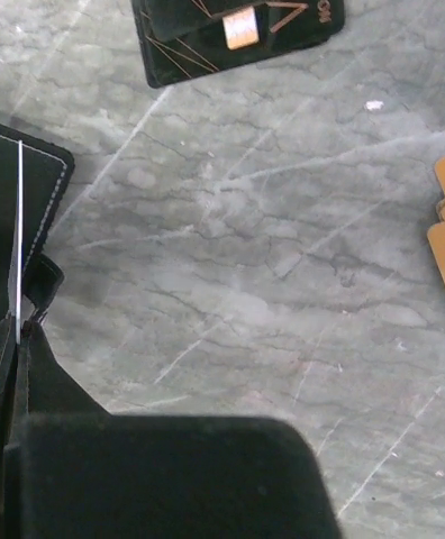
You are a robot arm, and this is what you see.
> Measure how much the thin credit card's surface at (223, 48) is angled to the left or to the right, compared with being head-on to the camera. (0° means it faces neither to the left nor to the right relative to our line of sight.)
0 deg
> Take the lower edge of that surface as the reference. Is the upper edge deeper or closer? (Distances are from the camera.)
closer
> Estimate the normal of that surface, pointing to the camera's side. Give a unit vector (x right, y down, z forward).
[-0.01, 0.53, -0.85]
